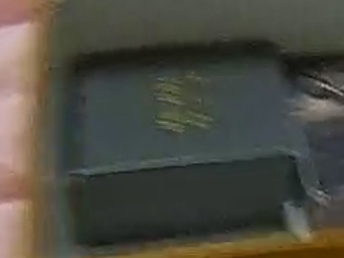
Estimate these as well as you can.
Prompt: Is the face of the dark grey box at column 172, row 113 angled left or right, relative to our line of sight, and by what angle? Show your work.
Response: Normal (right, down, forward): x=-0.02, y=-0.80, z=-0.60
Result: 2° left

